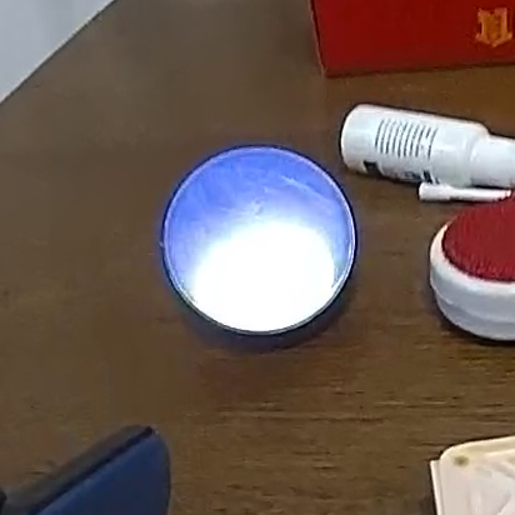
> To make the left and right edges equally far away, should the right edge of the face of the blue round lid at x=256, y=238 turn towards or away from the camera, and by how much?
Turn it 2° away from the camera
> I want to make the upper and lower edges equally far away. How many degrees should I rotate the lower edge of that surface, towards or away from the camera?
Turn it 20° away from the camera
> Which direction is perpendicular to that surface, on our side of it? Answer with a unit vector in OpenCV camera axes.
[-0.03, -0.32, -0.95]
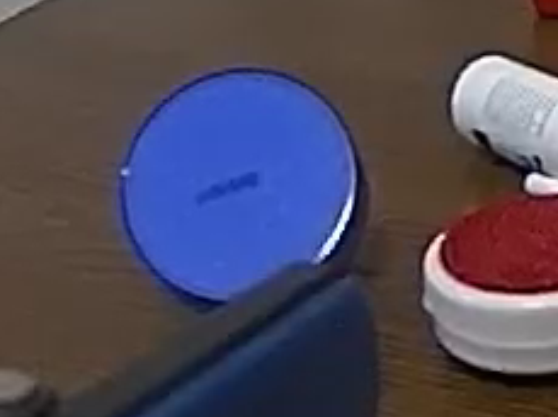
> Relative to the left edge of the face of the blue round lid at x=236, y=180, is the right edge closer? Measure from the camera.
Yes
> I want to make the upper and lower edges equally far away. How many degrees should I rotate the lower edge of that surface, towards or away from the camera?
Turn it 25° away from the camera
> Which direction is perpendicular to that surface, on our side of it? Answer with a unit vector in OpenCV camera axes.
[-0.22, -0.39, -0.89]
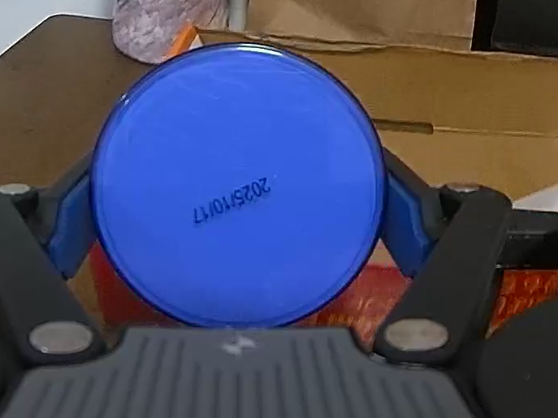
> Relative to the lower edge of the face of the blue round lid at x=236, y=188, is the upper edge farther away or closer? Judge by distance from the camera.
Closer
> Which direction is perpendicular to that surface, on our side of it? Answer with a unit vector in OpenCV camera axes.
[0.05, 0.17, -0.98]
